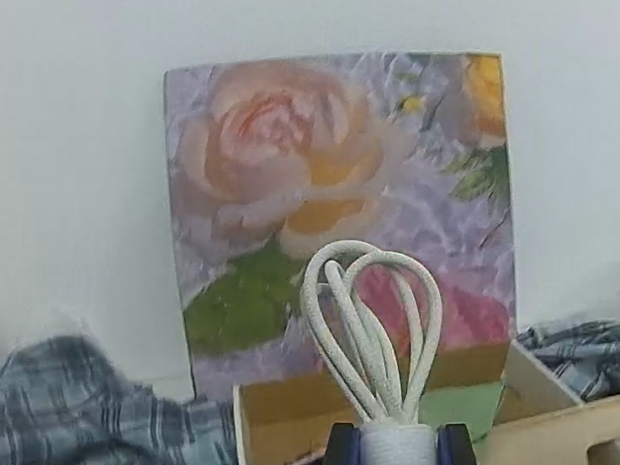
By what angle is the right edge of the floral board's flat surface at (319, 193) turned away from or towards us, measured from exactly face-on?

3° away.

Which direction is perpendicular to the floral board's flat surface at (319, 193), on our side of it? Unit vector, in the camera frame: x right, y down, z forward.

(0.04, 0.02, -1.00)

